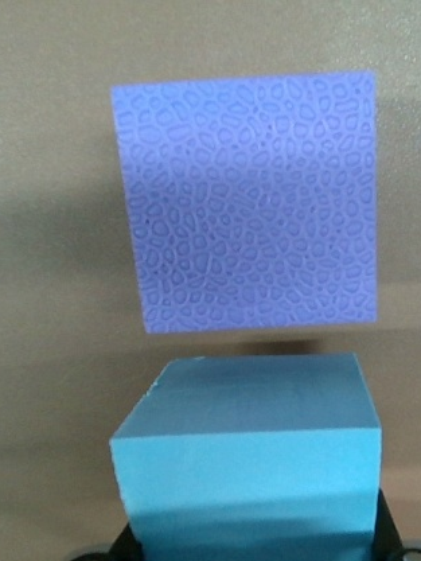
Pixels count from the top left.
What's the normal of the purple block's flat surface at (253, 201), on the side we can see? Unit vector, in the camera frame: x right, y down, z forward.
x=-0.16, y=0.25, z=-0.95
